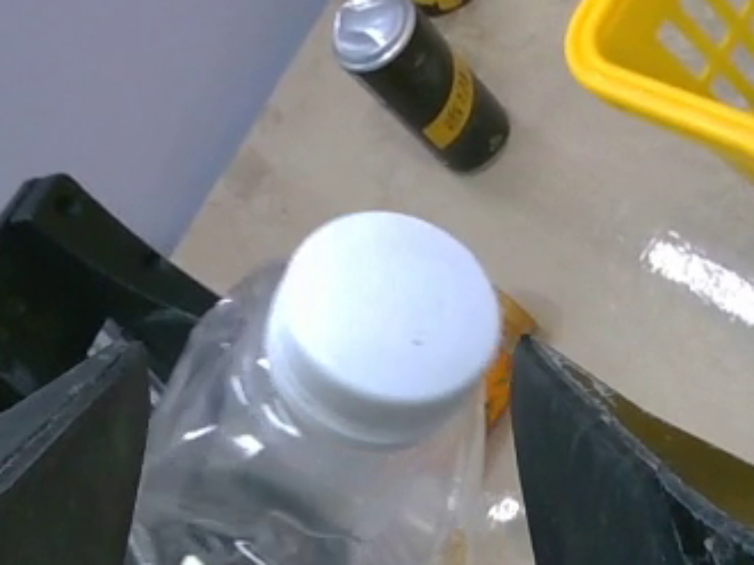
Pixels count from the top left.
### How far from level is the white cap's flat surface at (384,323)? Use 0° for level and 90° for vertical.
44 degrees.

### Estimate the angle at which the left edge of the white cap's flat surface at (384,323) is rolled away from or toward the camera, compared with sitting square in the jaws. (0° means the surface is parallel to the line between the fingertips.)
7 degrees toward.

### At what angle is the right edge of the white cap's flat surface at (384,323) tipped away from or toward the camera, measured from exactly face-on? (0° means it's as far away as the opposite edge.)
11 degrees away.

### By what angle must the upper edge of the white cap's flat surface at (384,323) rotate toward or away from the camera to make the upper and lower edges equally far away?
Turn it 27 degrees toward the camera.

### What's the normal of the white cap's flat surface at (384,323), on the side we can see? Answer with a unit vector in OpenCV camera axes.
[0.16, -0.49, -0.86]

